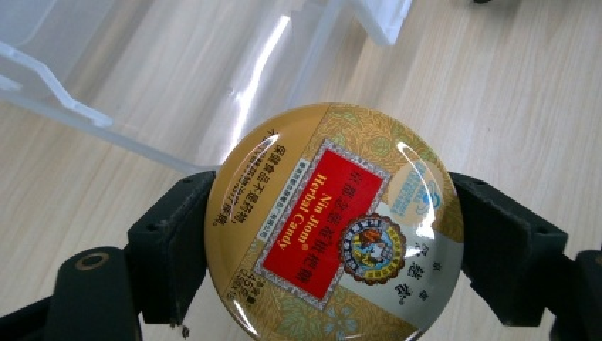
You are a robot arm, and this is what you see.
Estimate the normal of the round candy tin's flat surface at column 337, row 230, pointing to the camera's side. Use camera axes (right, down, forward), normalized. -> [0.00, -0.14, -0.99]
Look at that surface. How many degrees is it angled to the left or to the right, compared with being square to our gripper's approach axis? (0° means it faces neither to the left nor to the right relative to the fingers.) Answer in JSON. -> {"direction": "none", "degrees": 0}
